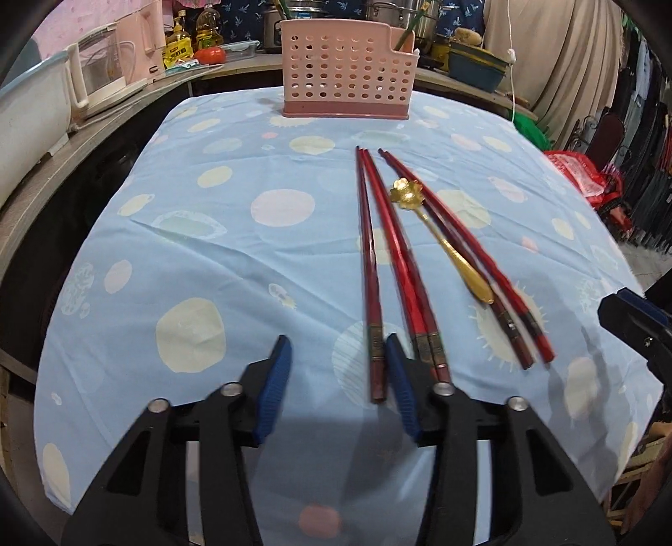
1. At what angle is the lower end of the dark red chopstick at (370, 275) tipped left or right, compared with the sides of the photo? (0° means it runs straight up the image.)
5 degrees right.
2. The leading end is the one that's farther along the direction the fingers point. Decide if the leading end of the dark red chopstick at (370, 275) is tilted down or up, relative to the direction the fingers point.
Up.
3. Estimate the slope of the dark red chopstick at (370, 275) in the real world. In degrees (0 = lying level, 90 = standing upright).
1 degree.
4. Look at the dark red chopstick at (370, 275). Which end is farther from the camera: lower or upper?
Upper.
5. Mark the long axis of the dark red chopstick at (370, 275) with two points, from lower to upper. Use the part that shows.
(378, 403) and (357, 147)
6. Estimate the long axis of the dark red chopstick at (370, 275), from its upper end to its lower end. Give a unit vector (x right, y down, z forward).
[-0.01, 0.81, -0.59]
